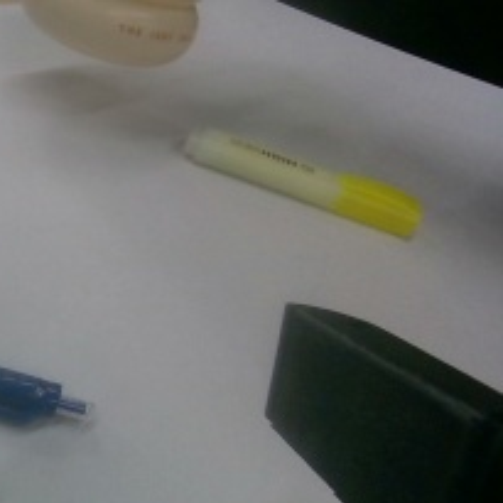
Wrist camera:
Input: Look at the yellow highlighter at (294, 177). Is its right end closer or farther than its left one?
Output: farther
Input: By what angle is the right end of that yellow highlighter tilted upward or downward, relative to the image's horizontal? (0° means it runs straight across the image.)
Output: down by 19 degrees
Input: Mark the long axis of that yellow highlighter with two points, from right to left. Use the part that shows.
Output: (419, 221) and (188, 140)
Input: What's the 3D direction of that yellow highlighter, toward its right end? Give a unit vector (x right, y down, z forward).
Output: x=0.90, y=0.40, z=0.16
